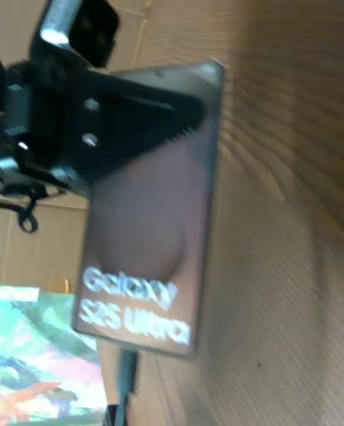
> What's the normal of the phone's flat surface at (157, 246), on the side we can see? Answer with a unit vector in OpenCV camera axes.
x=-0.38, y=-0.12, z=-0.92
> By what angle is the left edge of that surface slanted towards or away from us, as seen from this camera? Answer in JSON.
{"direction": "away", "degrees": 25}
